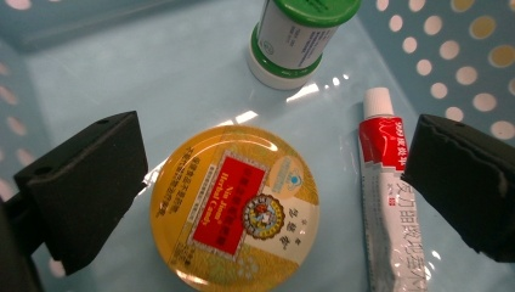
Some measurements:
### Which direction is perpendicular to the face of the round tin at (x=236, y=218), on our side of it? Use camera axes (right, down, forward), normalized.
x=0.14, y=-0.22, z=-0.97

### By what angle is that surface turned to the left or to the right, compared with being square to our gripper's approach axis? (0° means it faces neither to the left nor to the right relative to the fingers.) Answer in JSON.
{"direction": "right", "degrees": 9}

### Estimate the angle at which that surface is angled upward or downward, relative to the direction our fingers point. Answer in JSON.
{"direction": "up", "degrees": 30}

